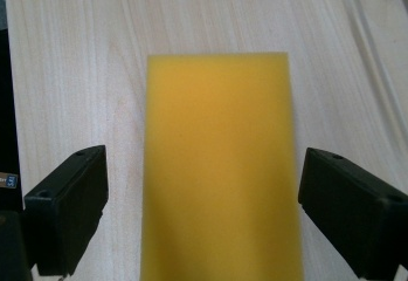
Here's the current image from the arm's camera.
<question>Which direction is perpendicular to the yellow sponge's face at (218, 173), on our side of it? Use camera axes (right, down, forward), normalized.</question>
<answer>[0.01, -0.16, -0.99]</answer>
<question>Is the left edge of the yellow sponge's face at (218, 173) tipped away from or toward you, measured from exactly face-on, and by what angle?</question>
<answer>toward by 4 degrees</answer>
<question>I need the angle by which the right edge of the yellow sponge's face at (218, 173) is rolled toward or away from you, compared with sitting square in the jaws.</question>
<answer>toward by 5 degrees</answer>
